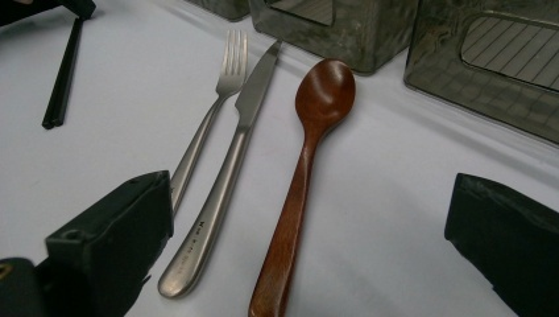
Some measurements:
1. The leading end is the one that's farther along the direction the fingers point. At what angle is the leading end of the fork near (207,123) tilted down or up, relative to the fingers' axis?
Up by 34°
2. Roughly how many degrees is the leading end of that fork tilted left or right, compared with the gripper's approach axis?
Right by 14°
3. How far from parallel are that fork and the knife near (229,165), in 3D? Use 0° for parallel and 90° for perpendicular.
2°
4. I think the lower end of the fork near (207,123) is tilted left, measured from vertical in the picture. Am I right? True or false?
True
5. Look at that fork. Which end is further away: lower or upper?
Upper
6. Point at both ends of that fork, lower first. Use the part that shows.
(164,211) and (250,36)
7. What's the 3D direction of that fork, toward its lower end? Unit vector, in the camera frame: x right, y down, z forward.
[-0.19, 0.77, -0.60]
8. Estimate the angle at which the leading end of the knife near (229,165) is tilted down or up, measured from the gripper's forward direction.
Up by 34°
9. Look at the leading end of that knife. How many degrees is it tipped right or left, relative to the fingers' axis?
Right by 12°
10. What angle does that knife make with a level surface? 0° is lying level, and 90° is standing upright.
1°
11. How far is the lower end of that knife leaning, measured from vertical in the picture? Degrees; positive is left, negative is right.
19
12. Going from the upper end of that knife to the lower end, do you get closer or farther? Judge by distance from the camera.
Closer
